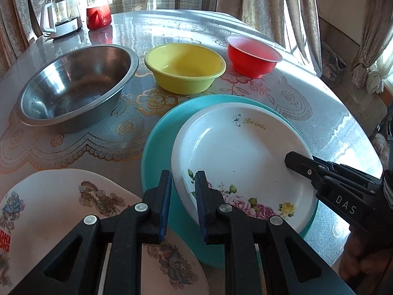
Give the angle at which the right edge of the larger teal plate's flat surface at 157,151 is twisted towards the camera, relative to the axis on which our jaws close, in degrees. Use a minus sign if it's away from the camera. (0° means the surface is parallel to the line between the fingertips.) -18
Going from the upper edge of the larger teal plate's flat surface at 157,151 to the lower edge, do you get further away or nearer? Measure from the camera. Nearer.
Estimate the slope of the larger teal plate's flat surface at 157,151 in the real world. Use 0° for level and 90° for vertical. 15 degrees.
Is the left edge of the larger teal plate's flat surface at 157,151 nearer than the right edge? Yep.
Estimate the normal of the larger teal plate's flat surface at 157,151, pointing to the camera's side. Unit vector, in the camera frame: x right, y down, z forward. [0.39, -0.46, -0.80]
